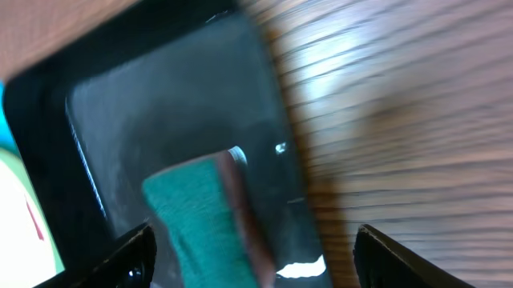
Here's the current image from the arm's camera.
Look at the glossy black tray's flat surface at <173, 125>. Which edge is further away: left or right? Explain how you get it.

Normal (right, down, forward): [-0.32, 0.20, -0.93]
Result: the left edge

